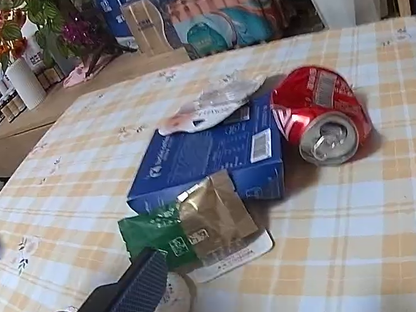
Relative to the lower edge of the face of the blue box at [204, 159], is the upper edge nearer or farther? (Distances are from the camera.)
farther
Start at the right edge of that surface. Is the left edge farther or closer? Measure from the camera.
farther
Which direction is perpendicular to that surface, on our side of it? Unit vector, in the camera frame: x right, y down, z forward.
x=-0.40, y=-0.75, z=-0.53
